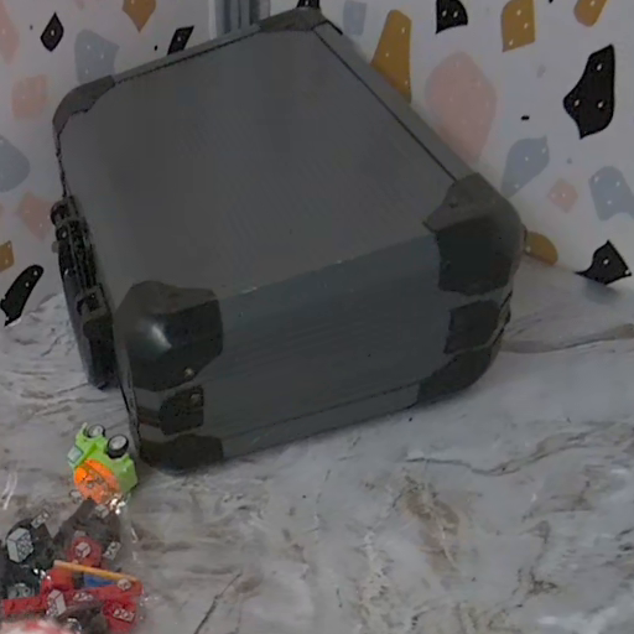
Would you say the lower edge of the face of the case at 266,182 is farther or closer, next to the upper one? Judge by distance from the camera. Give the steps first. Normal (right, down, forward): [-0.02, -0.85, -0.53]
Result: closer
